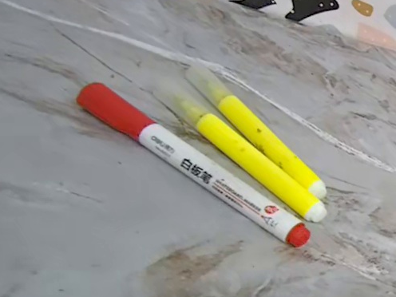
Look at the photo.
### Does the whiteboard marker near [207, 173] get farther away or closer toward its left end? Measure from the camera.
Farther away

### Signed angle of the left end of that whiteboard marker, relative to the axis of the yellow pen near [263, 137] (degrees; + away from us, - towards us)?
-13

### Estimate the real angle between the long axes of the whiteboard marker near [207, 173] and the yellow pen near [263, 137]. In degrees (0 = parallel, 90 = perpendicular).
16°

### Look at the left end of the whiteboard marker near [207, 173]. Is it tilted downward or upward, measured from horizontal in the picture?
Up

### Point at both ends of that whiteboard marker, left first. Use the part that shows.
[83, 88] and [306, 242]

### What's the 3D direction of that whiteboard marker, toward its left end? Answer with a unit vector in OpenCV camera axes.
[-0.67, -0.54, 0.50]

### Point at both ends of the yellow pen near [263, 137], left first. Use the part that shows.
[191, 68] and [324, 197]

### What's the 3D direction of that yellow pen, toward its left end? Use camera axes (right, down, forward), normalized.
[-0.47, -0.56, 0.68]

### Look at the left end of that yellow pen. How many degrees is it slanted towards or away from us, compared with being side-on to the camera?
42° away

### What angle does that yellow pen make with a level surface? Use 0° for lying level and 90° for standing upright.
2°

